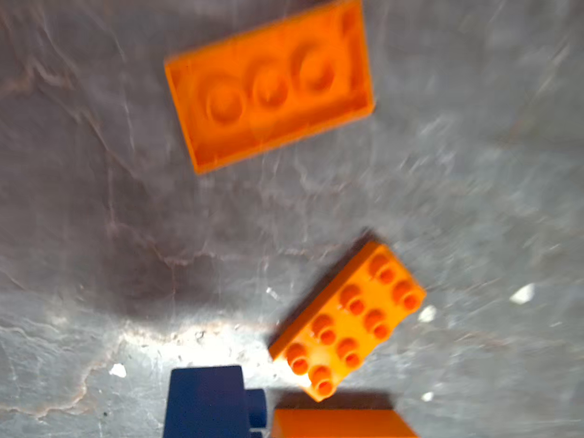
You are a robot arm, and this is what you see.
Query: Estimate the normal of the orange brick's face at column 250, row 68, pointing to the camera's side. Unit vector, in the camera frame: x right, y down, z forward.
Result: x=0.34, y=0.17, z=-0.93
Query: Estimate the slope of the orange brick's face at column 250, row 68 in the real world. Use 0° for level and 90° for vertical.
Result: 3°
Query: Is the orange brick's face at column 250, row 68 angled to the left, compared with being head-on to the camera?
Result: No
